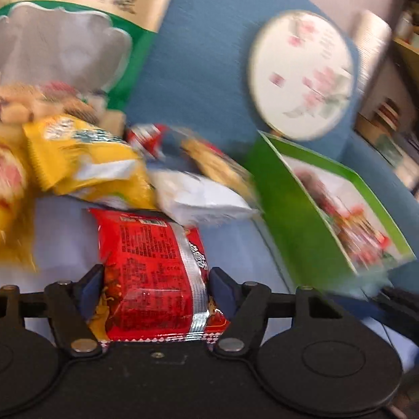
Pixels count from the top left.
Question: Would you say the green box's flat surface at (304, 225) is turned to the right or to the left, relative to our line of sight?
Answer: Left.

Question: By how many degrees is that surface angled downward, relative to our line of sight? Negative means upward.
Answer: -4

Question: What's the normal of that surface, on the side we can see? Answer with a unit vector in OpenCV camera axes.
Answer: x=-0.86, y=-0.09, z=-0.50

